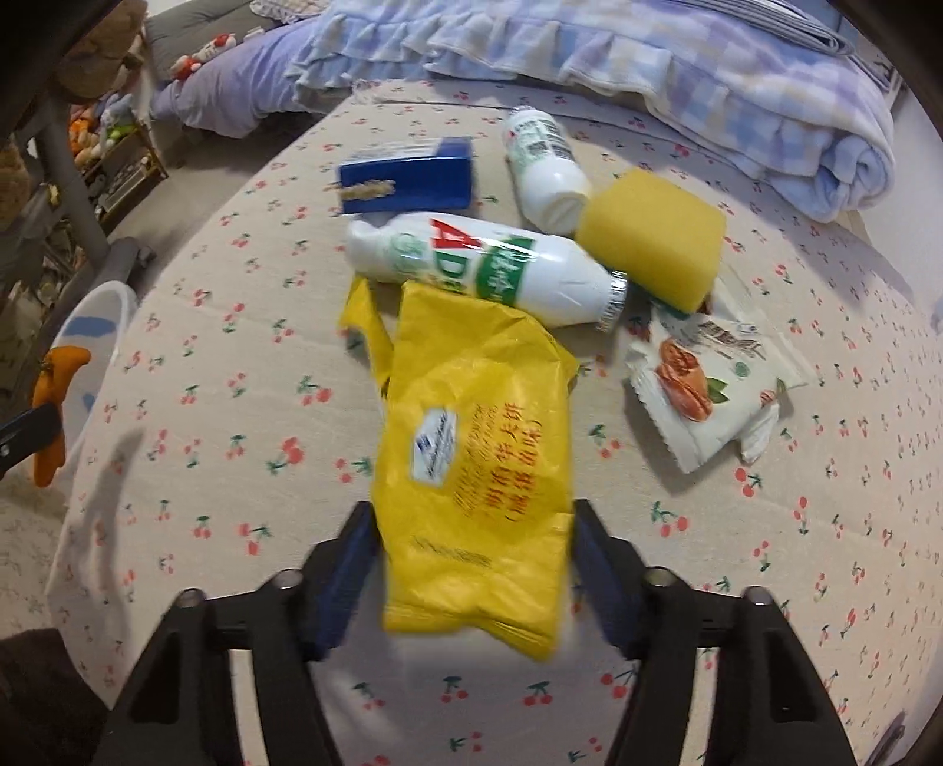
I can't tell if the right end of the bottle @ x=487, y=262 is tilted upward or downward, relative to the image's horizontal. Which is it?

down

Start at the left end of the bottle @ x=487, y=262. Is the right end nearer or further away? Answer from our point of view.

nearer

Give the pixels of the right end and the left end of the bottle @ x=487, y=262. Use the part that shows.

x=624, y=301 and x=346, y=238

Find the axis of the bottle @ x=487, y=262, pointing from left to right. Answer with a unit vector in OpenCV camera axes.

x=0.95, y=0.28, z=-0.15

